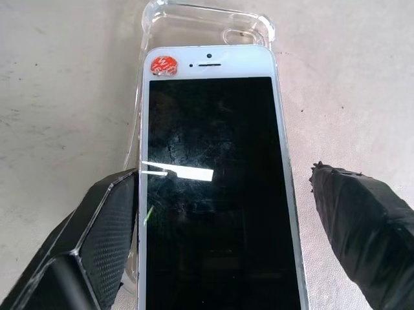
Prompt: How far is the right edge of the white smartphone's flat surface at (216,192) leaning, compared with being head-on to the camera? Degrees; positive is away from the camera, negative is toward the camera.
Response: 6

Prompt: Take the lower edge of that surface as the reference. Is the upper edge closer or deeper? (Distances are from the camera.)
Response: Deeper.

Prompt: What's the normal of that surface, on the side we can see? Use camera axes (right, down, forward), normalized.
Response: x=0.07, y=-0.31, z=-0.95

